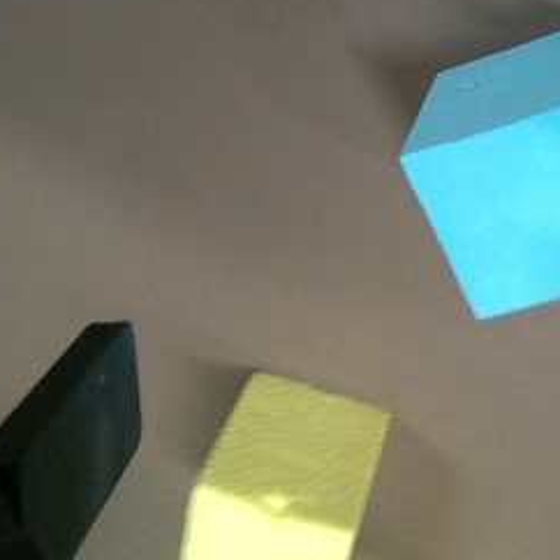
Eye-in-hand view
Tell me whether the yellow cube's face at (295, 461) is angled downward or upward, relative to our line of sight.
up
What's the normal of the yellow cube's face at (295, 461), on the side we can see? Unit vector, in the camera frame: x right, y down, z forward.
[0.13, -0.73, -0.67]
